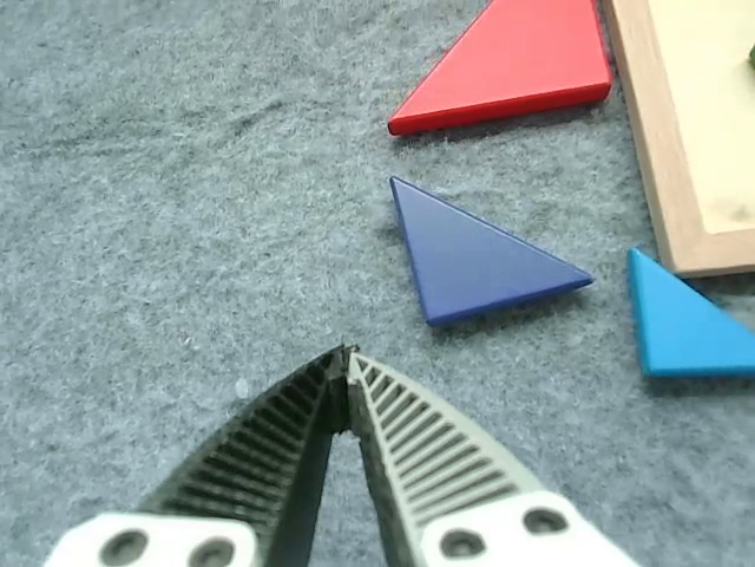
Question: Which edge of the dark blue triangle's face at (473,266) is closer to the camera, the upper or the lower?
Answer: The lower edge

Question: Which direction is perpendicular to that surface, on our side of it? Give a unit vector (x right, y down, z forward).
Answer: [-0.19, -0.25, -0.95]

